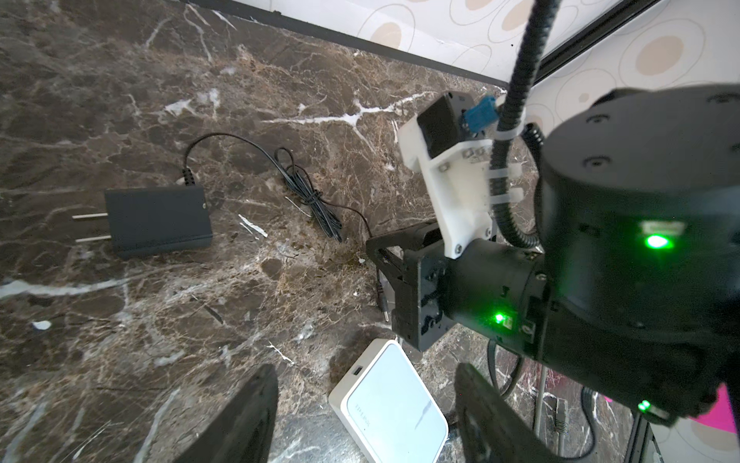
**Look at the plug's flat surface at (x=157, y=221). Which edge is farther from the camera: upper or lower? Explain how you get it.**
Normal (right, down, forward): (0.57, -0.25, -0.78)
Result: upper

